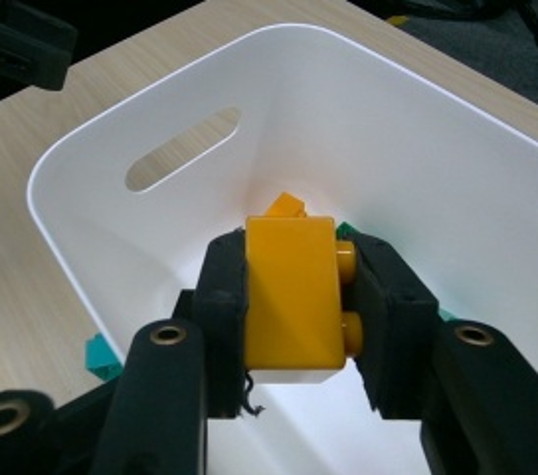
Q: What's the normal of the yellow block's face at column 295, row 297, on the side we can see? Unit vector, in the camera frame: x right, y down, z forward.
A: [-0.02, -0.36, -0.93]
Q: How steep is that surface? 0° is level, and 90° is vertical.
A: 11°.
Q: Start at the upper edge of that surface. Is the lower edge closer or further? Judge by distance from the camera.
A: Closer.
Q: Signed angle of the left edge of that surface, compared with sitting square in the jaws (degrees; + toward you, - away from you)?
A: -3
